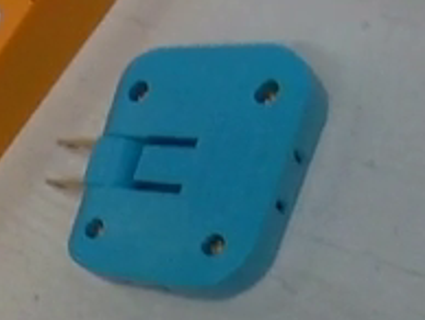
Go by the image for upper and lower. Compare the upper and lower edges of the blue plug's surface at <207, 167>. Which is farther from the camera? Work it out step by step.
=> Normal (right, down, forward): (-0.37, -0.32, -0.87)
Result: the upper edge
